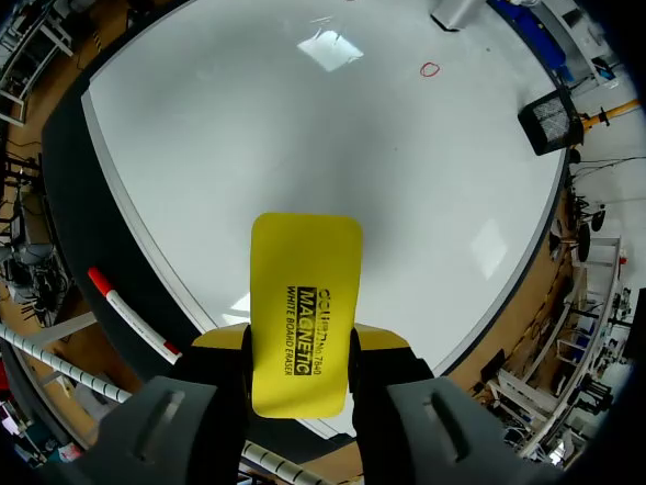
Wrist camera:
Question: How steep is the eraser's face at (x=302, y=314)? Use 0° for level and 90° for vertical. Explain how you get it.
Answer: Normal (right, down, forward): x=0.13, y=-0.01, z=-0.99
Up: x=0.13, y=0.04, z=-0.99
Result: 3 degrees

